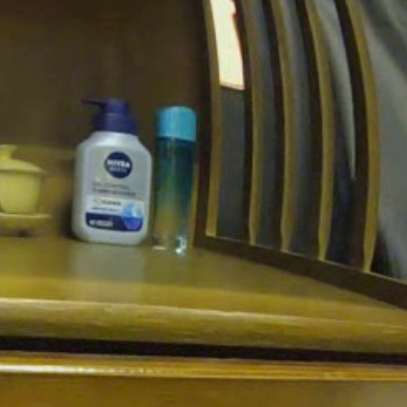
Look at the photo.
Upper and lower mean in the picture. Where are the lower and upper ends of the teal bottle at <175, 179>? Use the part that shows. <171, 253> and <176, 106>
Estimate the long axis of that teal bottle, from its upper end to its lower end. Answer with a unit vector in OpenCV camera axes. (-0.09, 1.00, 0.02)
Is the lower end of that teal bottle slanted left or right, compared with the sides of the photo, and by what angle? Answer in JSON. {"direction": "left", "degrees": 2}
